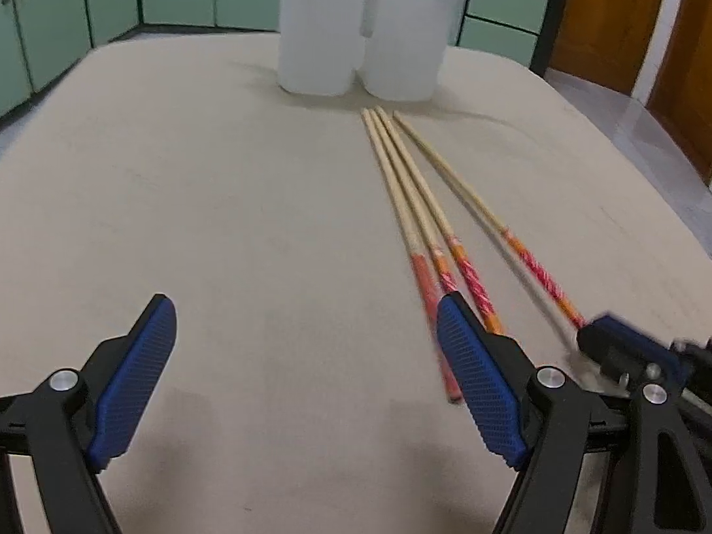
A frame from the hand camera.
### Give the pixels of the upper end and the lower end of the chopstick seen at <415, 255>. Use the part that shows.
<365, 108> and <455, 402>

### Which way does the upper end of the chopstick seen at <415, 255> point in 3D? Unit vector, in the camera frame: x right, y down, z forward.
(-0.14, -0.78, 0.61)

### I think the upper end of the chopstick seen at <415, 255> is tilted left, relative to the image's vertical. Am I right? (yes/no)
yes

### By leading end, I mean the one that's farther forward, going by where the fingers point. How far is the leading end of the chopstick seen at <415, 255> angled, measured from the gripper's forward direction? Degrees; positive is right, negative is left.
-3

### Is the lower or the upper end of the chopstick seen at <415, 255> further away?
upper

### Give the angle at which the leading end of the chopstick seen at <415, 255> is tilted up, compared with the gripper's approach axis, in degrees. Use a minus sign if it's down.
25

